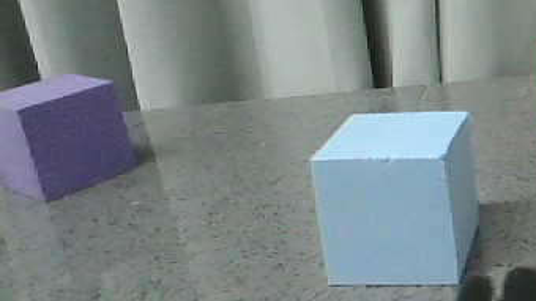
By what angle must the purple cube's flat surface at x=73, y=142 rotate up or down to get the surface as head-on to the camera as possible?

turn it up by 8 degrees

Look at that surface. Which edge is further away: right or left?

the right edge

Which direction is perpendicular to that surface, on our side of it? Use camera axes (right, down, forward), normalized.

x=0.62, y=0.12, z=-0.78

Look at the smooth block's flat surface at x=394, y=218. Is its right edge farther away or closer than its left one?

closer

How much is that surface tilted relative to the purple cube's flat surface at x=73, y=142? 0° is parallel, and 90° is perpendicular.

62 degrees

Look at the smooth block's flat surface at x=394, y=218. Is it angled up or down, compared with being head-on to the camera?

down

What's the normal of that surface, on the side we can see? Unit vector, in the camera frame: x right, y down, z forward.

x=-0.38, y=0.37, z=-0.85

